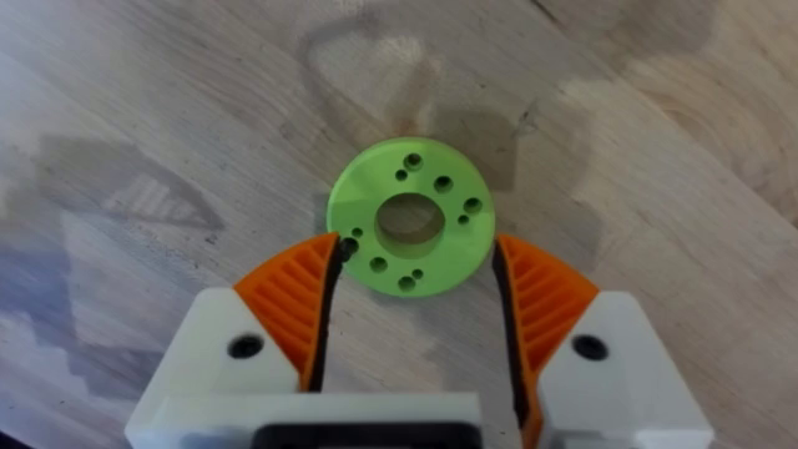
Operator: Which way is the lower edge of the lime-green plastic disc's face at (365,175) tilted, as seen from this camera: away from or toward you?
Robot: Away from me.
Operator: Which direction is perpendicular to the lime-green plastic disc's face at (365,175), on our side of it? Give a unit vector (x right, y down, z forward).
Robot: (-0.04, 0.42, -0.91)
